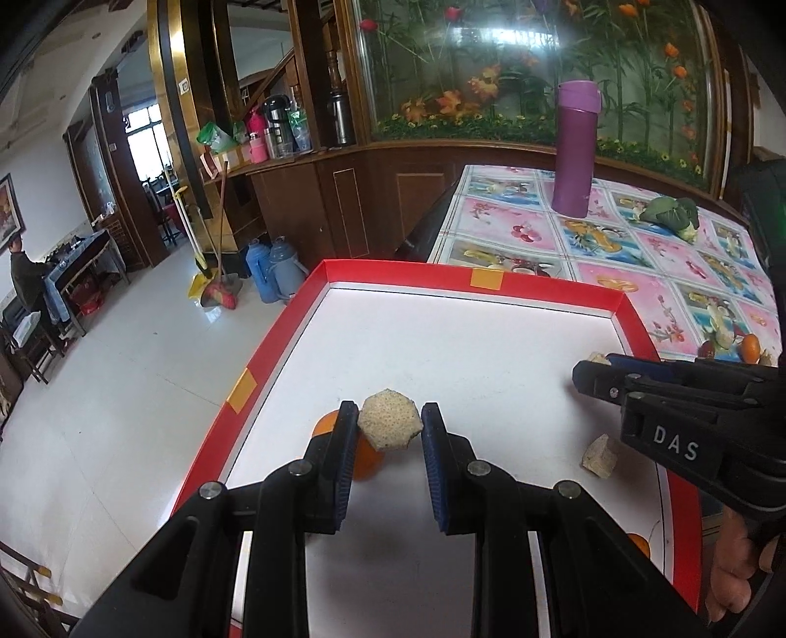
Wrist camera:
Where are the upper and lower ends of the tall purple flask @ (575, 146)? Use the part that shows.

(576, 77) and (568, 216)

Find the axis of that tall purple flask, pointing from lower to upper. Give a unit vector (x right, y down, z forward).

[-0.11, -0.75, -0.65]

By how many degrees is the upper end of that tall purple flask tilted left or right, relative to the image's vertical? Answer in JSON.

{"direction": "right", "degrees": 4}

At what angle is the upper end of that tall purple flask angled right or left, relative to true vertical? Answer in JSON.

{"direction": "left", "degrees": 3}

